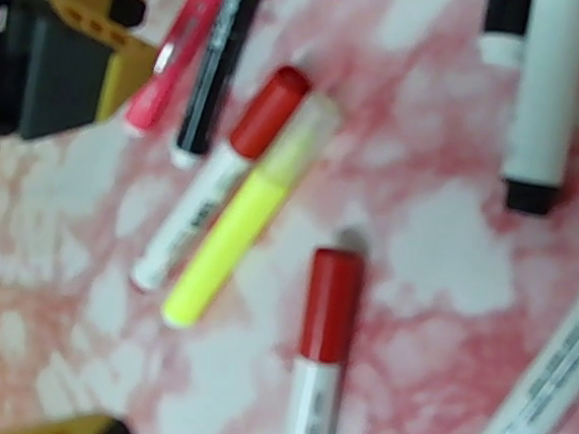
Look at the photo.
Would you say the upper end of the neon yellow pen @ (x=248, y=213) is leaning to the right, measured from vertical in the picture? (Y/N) Y
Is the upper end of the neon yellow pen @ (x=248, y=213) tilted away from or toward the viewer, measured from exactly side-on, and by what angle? 37° toward the viewer
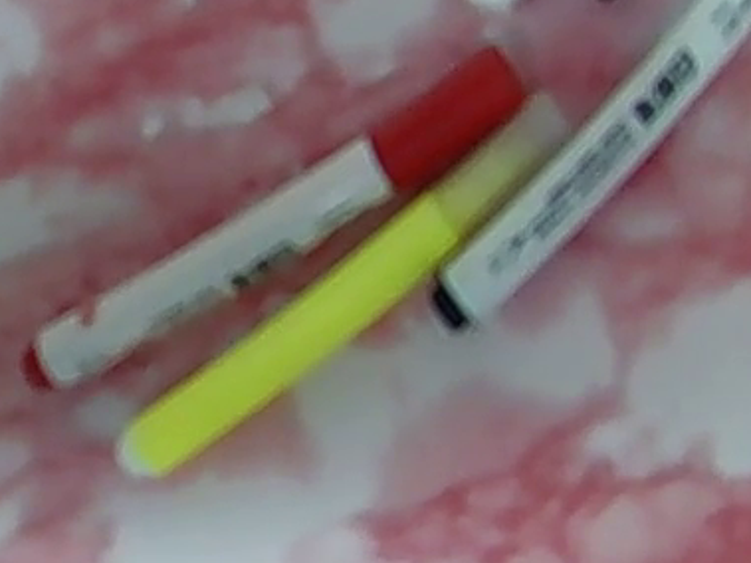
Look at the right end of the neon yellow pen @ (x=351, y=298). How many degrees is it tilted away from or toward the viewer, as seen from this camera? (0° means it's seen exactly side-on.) 12° toward the viewer
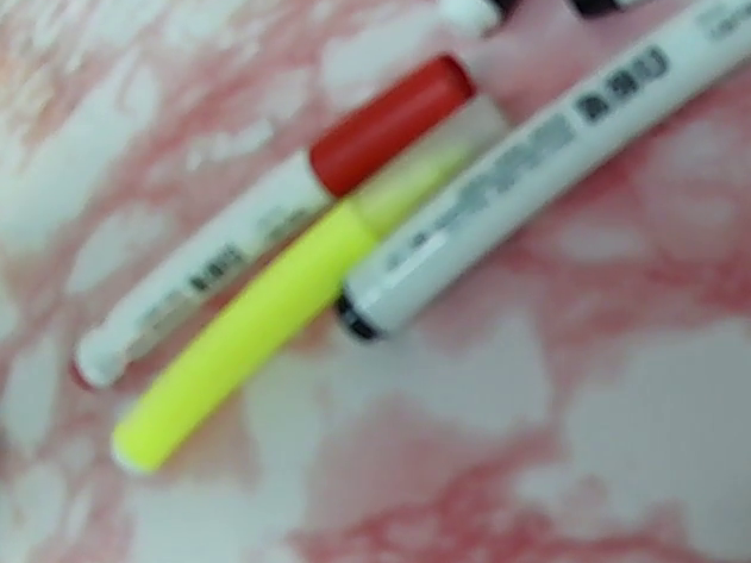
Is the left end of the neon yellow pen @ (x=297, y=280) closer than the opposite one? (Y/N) N
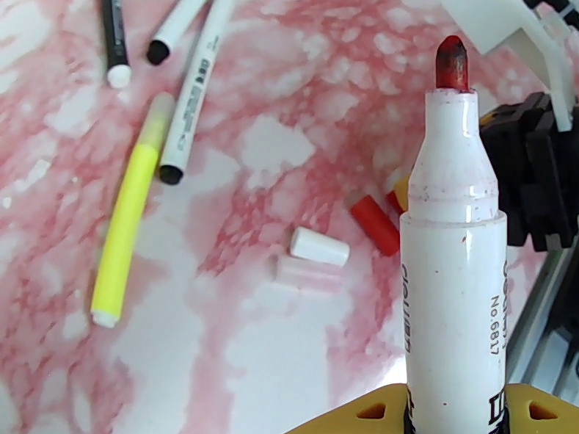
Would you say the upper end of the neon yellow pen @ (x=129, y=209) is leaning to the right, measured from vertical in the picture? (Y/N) Y
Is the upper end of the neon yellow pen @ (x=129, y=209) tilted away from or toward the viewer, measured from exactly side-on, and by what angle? 22° away from the viewer
